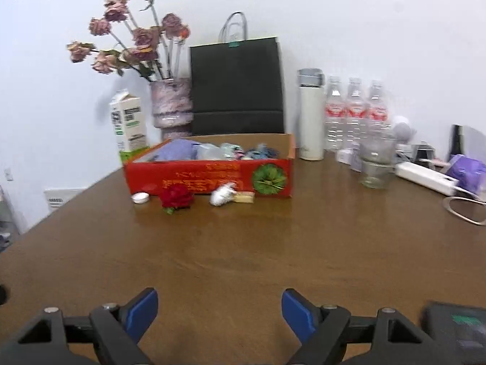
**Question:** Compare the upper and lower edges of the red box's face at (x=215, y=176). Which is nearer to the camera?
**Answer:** Upper.

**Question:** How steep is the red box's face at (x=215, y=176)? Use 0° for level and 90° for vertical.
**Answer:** 88 deg.

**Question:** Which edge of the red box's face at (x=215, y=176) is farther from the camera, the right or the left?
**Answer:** Left.

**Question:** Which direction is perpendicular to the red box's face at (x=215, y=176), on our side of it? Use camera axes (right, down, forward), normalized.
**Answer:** x=-0.19, y=0.39, z=-0.90

